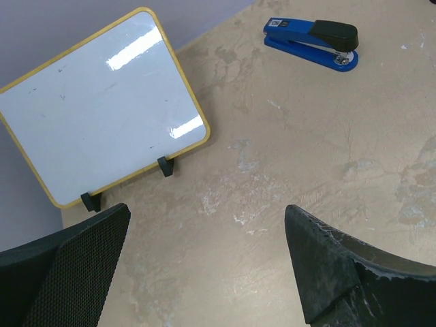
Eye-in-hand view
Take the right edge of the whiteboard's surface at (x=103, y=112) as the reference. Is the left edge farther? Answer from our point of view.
yes
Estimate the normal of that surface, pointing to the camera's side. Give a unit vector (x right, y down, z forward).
[-0.09, 0.19, -0.98]
